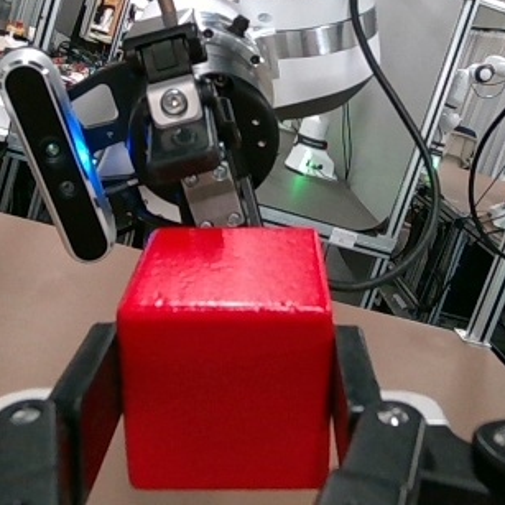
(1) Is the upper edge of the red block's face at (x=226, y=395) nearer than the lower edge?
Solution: Yep
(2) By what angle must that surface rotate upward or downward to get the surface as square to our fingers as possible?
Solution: Turn it up by 7°
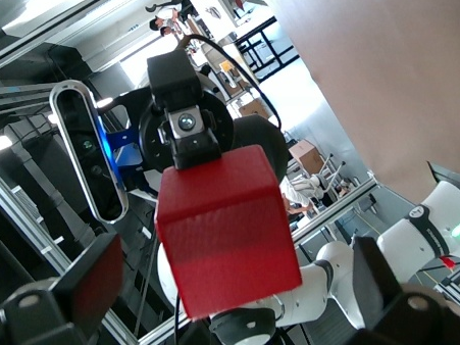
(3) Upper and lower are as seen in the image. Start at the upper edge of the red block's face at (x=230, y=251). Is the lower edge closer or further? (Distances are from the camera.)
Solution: Further
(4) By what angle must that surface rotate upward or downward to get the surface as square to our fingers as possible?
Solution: Turn it up by 2°
